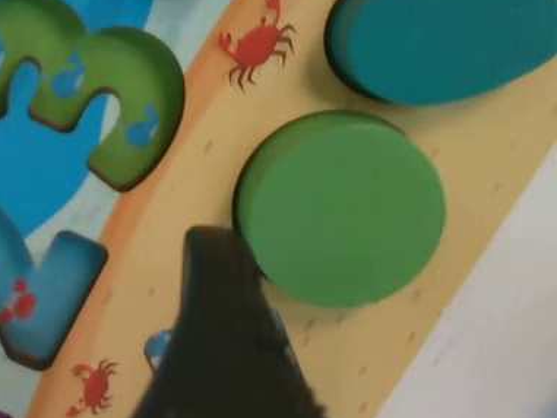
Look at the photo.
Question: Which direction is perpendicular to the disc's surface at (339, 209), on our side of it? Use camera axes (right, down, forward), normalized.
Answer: [0.20, 0.36, -0.91]

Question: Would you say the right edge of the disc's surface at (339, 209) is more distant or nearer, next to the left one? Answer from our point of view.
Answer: more distant

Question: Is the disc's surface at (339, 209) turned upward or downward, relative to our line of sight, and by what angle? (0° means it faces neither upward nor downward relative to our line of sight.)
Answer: 21° down

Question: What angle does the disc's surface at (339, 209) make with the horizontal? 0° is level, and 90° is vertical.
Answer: 0°

